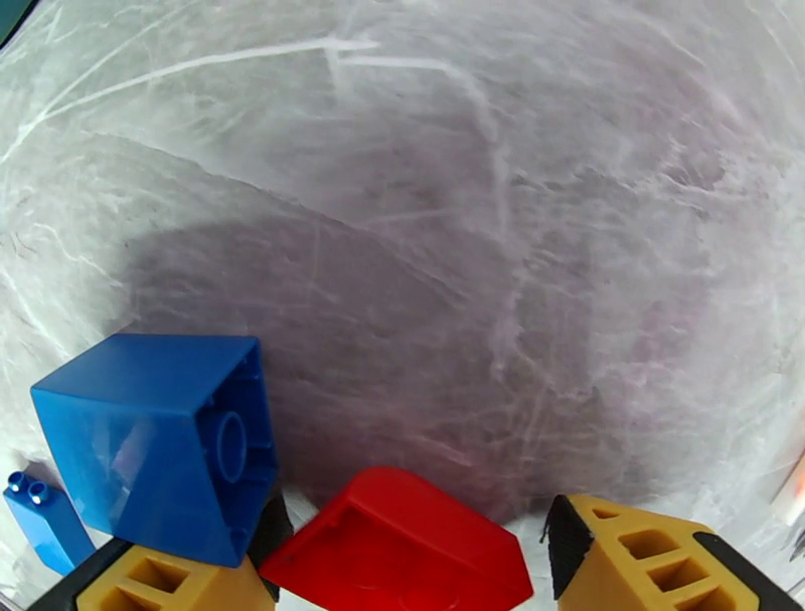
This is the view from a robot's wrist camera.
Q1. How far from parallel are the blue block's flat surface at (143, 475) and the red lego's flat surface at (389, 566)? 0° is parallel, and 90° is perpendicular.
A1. 4°.

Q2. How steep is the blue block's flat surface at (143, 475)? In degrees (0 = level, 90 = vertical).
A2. 4°.

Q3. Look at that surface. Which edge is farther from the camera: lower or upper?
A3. Lower.

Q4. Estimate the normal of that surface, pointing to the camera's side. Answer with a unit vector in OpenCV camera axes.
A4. (0.02, 0.20, -0.98)

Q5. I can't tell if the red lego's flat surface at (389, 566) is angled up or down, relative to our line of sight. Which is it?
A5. Down.

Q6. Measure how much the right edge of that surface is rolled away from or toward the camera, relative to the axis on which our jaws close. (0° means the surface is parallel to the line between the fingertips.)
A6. Away by 3°.

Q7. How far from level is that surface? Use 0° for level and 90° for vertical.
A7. 8°.

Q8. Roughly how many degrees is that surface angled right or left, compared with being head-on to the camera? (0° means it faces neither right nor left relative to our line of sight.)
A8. Right by 1°.

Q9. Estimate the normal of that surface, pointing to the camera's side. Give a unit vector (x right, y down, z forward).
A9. (0.03, 0.13, -0.99)

